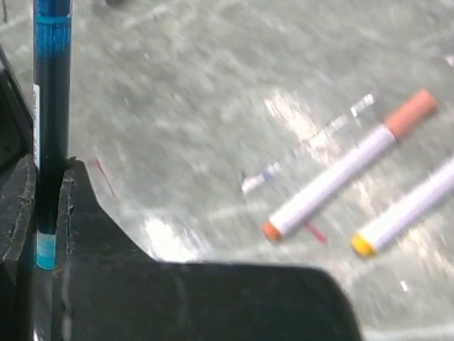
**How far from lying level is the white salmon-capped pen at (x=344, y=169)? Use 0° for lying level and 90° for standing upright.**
1°.

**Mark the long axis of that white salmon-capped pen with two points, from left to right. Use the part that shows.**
(x=267, y=236) and (x=432, y=95)

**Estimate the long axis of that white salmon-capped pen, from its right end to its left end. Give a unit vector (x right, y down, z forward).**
[-0.74, 0.68, -0.03]

